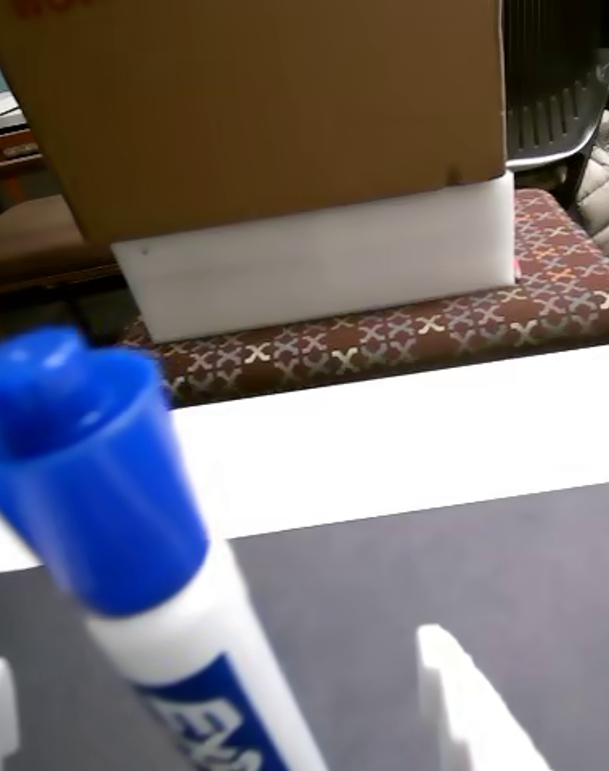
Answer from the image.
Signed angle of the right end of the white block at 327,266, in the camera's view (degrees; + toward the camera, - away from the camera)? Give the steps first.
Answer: Ends: right 518,232; left 127,300
Axis, left to right (right, down, forward): (0.97, -0.16, -0.20)
Result: 8
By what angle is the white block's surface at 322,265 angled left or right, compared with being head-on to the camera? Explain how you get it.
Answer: Normal (right, down, forward): (-0.07, 0.59, -0.80)
Result: Left by 3 degrees
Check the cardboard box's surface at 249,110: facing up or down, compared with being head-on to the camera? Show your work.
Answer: Normal (right, down, forward): (-0.09, 0.58, -0.81)
Result: Down
